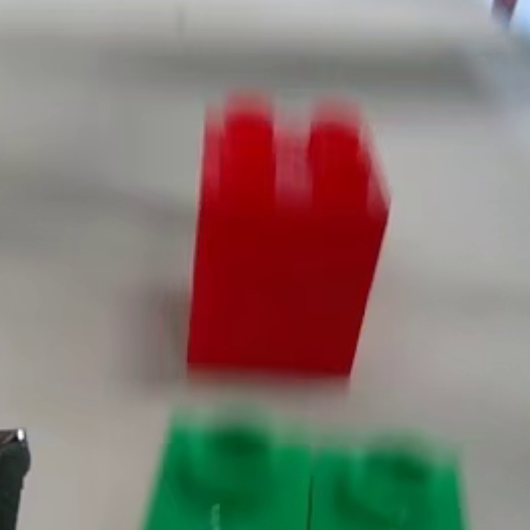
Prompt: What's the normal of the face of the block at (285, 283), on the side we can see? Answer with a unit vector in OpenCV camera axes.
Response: x=0.02, y=0.44, z=-0.90

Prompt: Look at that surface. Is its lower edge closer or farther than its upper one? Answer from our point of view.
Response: farther

